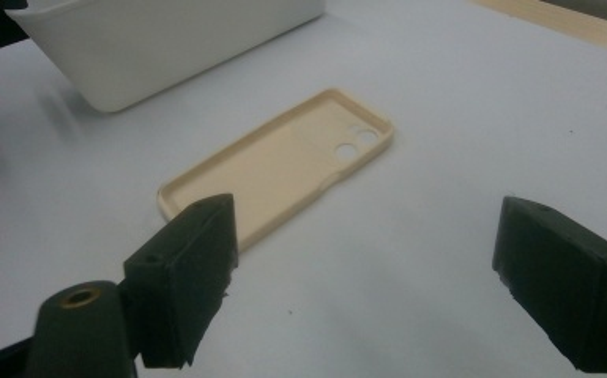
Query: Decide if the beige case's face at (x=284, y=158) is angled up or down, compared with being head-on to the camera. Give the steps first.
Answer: Normal (right, down, forward): x=-0.15, y=-0.60, z=-0.78
Result: Up
